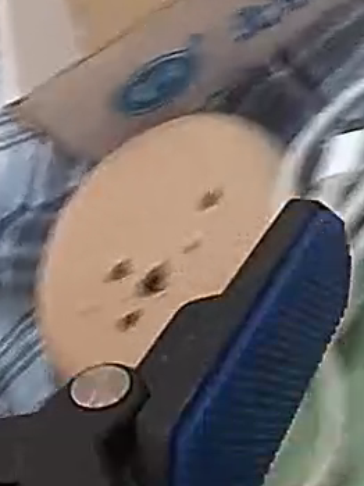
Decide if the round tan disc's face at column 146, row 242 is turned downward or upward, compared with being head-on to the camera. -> Up
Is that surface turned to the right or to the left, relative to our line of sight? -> Left
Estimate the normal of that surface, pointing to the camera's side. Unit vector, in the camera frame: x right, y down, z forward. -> [-0.56, -0.40, -0.72]
